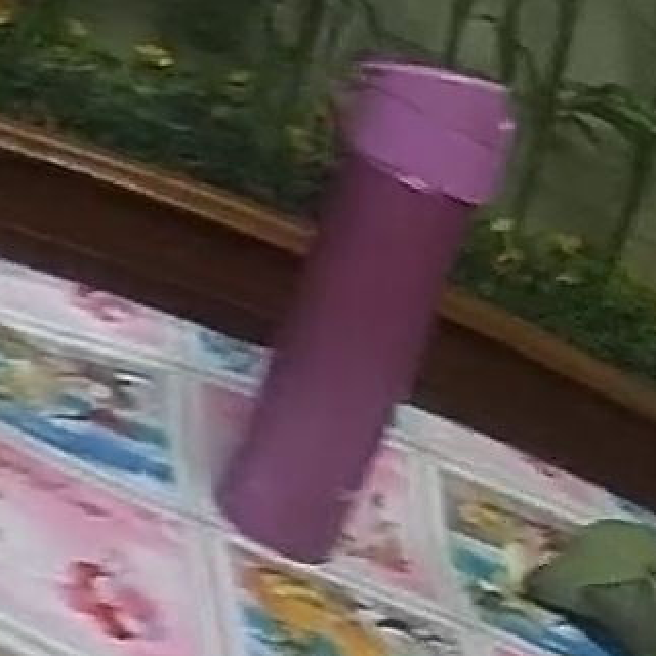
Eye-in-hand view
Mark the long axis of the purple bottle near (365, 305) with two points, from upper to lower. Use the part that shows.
(448, 60) and (262, 545)
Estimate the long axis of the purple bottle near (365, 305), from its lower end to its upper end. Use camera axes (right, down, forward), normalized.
x=0.40, y=-0.89, z=-0.21
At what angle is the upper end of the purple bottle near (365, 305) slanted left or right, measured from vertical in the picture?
right by 21 degrees
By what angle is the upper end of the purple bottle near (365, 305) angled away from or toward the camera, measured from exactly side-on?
toward the camera by 11 degrees
